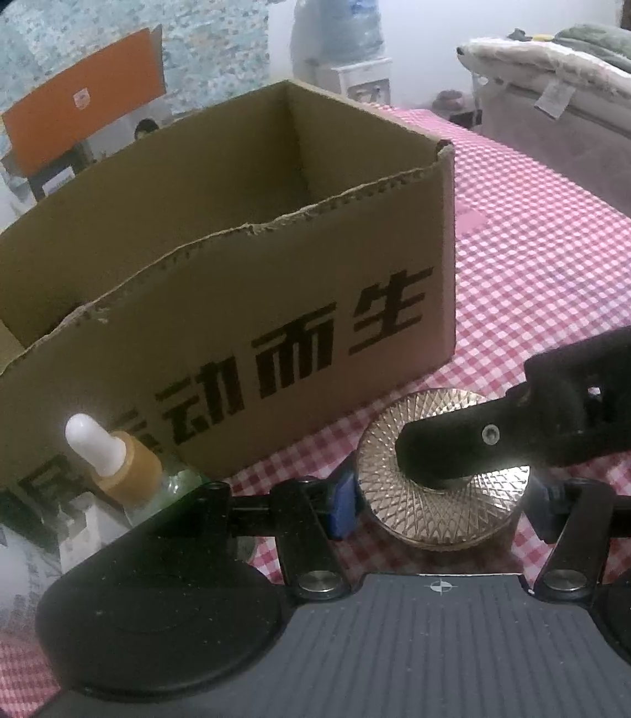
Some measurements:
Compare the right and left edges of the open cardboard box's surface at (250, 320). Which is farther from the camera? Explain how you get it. Normal (right, down, forward): (0.37, 0.65, -0.66)
Result: The right edge.
